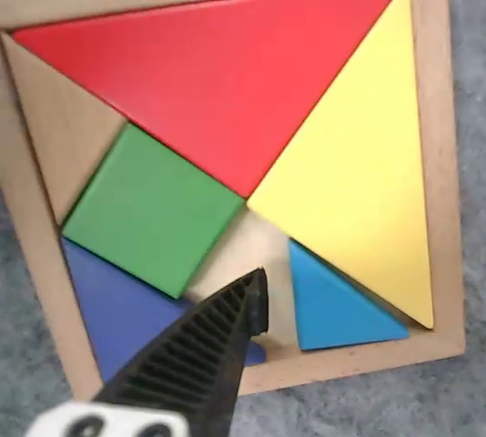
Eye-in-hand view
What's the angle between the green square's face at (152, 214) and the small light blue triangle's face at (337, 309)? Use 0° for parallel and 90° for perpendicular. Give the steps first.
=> Normal (right, down, forward): (-0.09, 0.19, -0.98)
Other normal: (-0.09, 0.18, -0.98)
Result: 1°
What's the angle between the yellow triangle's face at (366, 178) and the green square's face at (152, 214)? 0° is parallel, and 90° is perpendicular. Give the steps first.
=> Normal (right, down, forward): (-0.08, 0.19, -0.98)
Other normal: (-0.09, 0.19, -0.98)
Result: 1°
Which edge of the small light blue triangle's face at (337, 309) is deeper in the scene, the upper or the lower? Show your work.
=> Normal (right, down, forward): (-0.09, 0.18, -0.98)
Result: the lower edge
